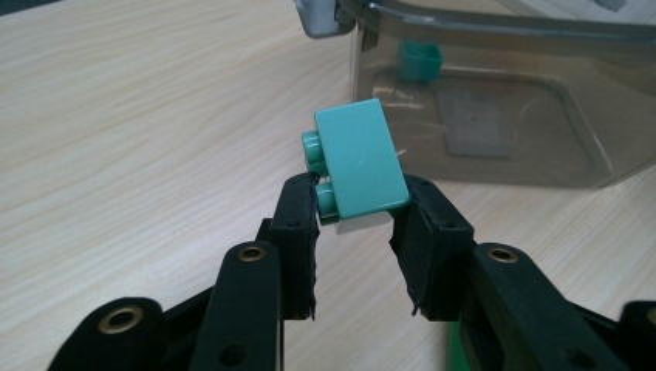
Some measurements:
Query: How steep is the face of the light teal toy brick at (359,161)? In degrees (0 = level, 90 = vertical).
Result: 19 degrees
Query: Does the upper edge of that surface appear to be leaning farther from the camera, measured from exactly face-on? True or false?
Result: True
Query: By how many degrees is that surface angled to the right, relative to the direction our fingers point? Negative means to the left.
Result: 0
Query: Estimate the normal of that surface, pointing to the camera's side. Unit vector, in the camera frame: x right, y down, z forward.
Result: [-0.01, -0.24, -0.97]
